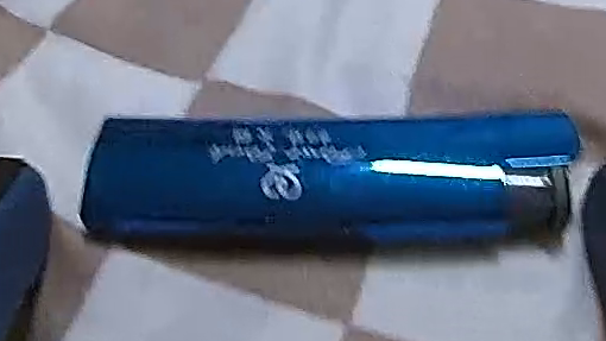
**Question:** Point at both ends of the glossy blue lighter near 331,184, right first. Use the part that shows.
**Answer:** 581,178 and 81,174

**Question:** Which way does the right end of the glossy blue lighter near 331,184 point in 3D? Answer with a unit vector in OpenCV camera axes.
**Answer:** [0.99, 0.01, -0.11]

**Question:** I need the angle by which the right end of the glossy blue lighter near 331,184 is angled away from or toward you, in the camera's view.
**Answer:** Toward by 5°.

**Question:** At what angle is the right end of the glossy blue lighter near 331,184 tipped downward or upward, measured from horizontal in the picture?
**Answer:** 0°.

